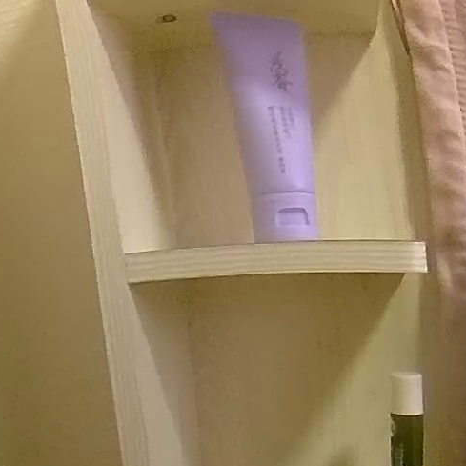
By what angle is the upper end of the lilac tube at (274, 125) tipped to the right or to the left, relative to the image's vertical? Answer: 9 degrees left
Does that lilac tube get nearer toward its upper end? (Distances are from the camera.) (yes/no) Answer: no
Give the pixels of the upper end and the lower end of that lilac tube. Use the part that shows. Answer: (254, 11) and (289, 242)
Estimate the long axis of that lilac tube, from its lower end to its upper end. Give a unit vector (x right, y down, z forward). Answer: x=-0.09, y=-0.99, z=0.14
